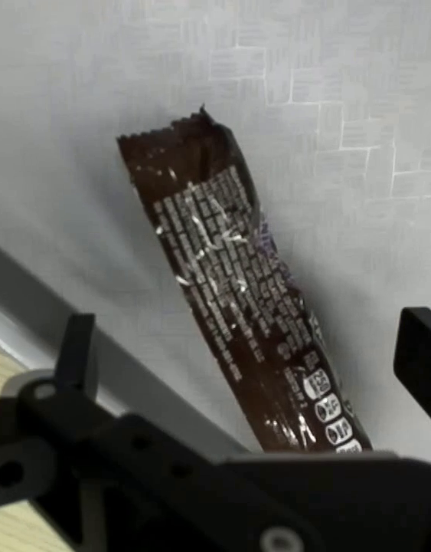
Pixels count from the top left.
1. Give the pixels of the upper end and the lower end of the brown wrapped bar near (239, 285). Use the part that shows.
(165, 113) and (319, 469)
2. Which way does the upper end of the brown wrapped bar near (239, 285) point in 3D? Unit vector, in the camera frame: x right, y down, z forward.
(-0.38, -0.86, -0.35)
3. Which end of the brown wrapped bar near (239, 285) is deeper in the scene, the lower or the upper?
lower
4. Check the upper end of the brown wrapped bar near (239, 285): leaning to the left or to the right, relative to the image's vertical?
left
